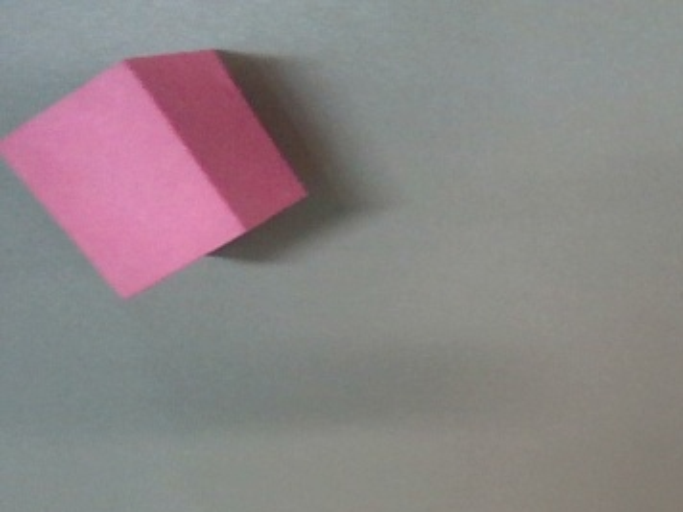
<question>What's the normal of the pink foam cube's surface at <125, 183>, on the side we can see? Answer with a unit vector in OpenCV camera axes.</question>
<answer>[-0.34, 0.28, -0.90]</answer>
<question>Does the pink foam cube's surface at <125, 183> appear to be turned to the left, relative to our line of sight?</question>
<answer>yes</answer>
